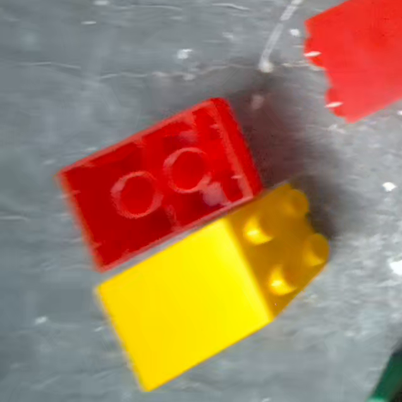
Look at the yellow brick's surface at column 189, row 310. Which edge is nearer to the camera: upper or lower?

Upper

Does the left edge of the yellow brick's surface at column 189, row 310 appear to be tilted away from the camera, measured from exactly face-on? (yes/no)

Yes

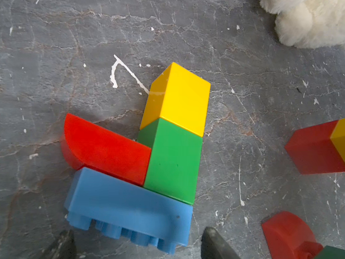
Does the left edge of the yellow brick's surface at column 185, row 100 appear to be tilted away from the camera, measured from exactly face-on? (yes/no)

No

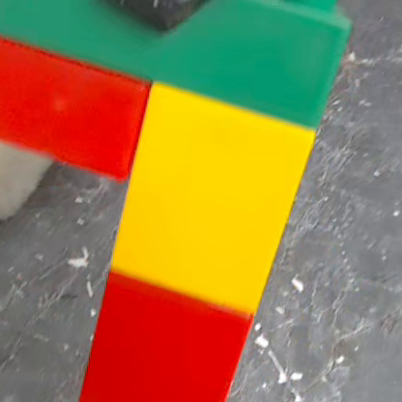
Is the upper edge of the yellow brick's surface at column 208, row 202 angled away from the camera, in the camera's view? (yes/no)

No

